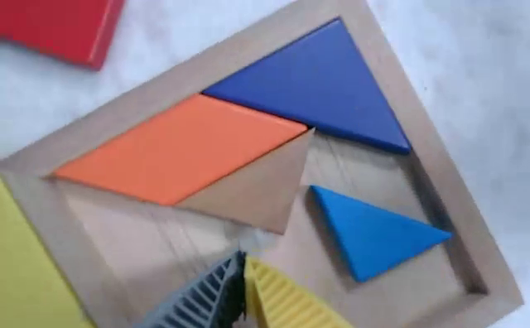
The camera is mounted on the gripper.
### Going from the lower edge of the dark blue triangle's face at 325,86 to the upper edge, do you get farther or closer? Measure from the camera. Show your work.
Normal (right, down, forward): x=0.09, y=-0.09, z=-0.99
Result: farther

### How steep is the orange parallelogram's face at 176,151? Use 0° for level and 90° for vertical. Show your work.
Normal (right, down, forward): x=0.07, y=-0.07, z=-0.99
Up: x=0.08, y=-0.08, z=-0.99
Result: 1°

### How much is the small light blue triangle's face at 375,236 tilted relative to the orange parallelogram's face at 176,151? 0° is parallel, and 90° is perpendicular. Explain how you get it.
Normal (right, down, forward): x=0.05, y=-0.11, z=-0.99
Other normal: x=0.07, y=-0.07, z=-0.99
Result: 2°

